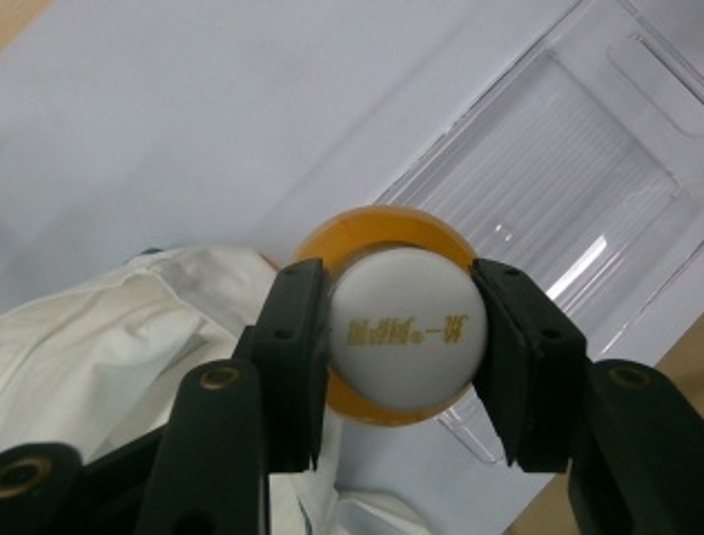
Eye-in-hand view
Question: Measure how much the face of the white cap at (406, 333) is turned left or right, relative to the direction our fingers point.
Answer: 1° right

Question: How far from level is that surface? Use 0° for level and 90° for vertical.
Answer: 4°

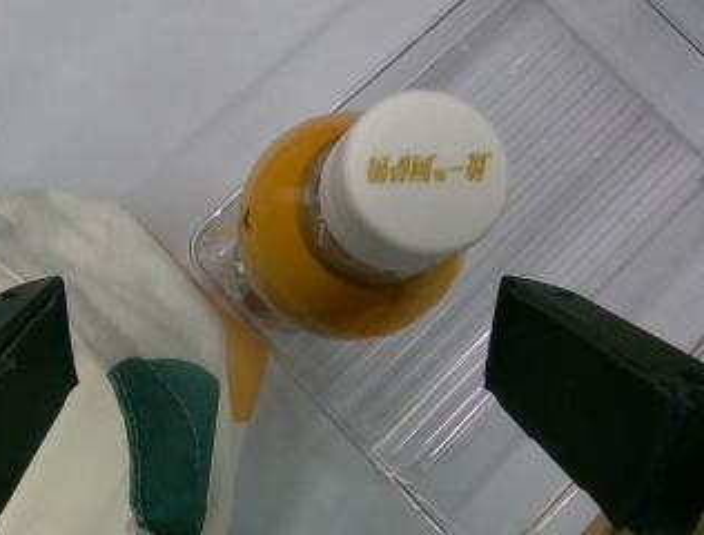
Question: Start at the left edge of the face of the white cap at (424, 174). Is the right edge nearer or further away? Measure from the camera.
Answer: further away

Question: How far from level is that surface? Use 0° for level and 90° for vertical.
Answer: 2°

